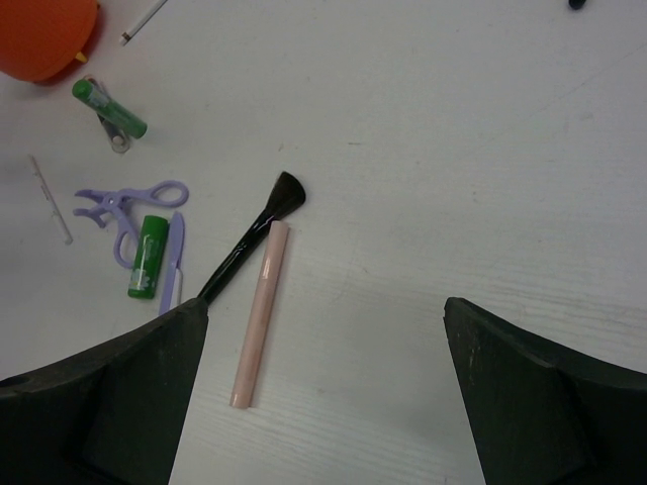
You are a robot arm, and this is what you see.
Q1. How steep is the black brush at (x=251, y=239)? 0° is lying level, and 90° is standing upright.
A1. 1°

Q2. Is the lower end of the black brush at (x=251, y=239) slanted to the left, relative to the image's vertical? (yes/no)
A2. Yes

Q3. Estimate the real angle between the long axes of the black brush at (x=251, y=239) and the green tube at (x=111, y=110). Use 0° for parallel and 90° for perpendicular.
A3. 88°

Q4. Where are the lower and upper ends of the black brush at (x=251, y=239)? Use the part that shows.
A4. (x=203, y=300) and (x=298, y=180)

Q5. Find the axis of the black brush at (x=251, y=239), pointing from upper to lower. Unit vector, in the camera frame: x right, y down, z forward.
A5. (-0.62, 0.78, 0.01)

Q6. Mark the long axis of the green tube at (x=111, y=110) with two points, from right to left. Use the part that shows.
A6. (x=144, y=134) and (x=75, y=83)

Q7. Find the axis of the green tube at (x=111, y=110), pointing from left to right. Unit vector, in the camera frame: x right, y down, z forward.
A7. (0.36, 0.32, 0.88)

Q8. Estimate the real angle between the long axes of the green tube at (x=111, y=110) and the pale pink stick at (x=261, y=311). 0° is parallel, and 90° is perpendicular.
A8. 89°

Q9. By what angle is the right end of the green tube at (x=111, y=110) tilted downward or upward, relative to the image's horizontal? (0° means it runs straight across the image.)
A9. Downward by 36°

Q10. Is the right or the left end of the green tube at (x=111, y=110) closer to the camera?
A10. The left end

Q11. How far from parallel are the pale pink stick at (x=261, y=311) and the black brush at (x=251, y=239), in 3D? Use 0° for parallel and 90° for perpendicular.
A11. 31°

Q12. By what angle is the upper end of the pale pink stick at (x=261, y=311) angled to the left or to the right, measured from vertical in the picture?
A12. To the right by 12°

